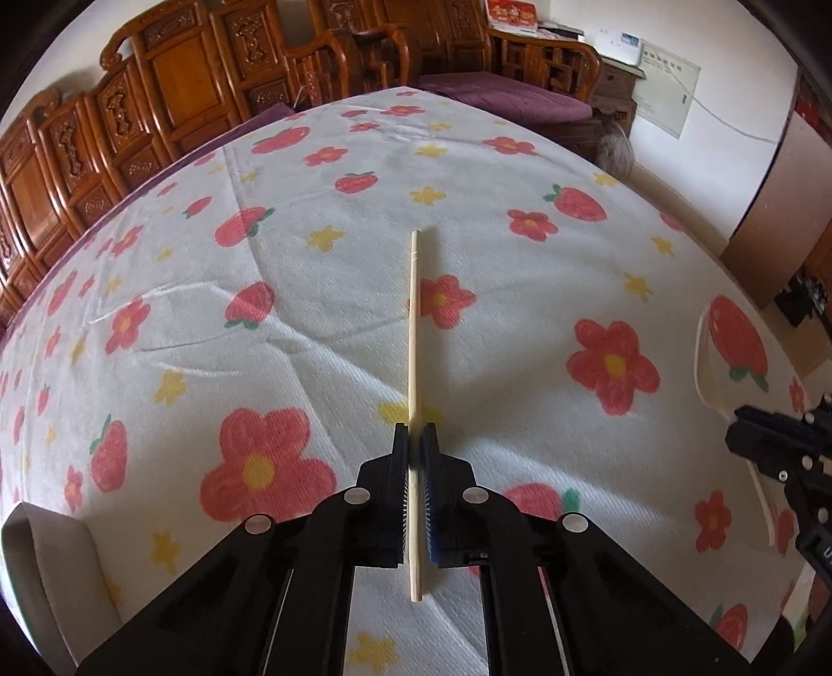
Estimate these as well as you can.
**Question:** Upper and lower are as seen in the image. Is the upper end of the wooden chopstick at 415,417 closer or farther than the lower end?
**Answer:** Farther.

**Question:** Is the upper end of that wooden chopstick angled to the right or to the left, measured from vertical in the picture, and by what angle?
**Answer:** Left by 1 deg.

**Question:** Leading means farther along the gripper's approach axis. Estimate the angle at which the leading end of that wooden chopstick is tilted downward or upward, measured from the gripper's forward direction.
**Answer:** Up by 45 deg.

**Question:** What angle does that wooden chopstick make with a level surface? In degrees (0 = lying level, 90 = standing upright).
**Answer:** 1 deg.

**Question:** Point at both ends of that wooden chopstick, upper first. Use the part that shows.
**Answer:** 413,230 and 416,601

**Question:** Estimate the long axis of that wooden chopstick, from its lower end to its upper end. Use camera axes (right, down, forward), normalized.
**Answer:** x=-0.01, y=-0.84, z=0.54

